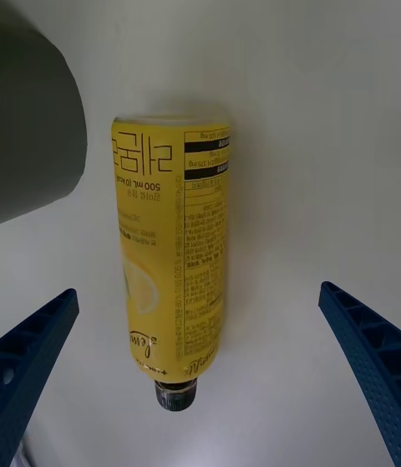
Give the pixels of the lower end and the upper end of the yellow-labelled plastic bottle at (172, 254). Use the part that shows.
(174, 410) and (171, 117)

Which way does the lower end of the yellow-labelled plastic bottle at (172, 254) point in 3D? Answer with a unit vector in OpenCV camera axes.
(-0.02, 0.91, 0.42)

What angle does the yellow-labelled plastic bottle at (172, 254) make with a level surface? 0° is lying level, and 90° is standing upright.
1°

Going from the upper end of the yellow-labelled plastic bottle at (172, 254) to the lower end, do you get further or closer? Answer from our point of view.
Further

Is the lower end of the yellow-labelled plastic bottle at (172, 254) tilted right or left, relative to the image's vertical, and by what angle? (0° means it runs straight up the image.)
1° right

